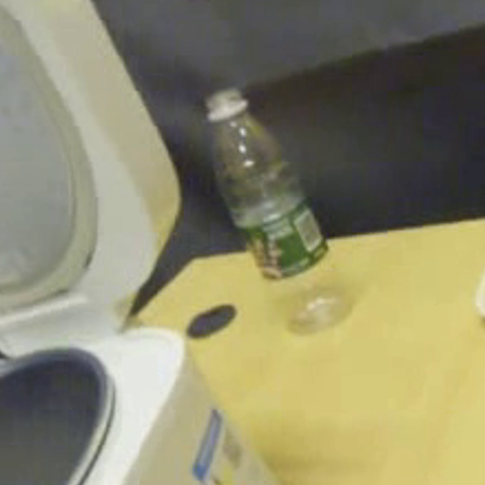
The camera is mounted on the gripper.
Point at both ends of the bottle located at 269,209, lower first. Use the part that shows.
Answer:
325,326 and 220,91
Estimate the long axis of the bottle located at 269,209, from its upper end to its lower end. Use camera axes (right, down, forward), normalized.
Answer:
(0.40, 0.89, 0.20)
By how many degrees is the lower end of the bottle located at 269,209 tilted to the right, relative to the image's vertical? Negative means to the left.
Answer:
24
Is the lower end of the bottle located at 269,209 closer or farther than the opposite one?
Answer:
Farther
